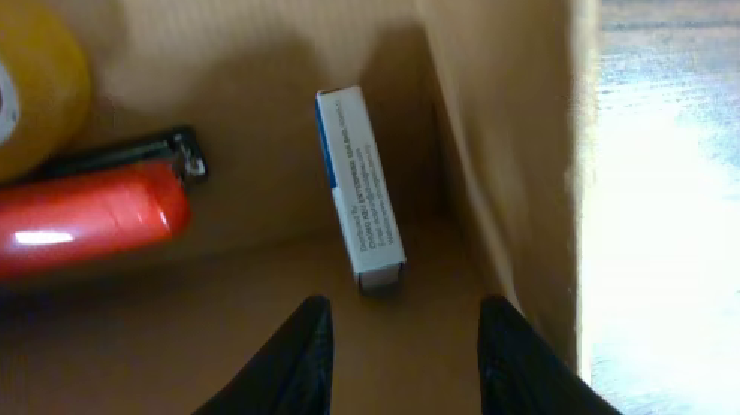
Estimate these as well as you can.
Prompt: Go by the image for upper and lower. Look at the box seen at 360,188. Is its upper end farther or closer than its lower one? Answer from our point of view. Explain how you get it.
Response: Ends: upper 335,89; lower 385,288
Axis, lower to upper (right, down, forward): x=-0.24, y=-0.93, z=0.29
Result: Farther

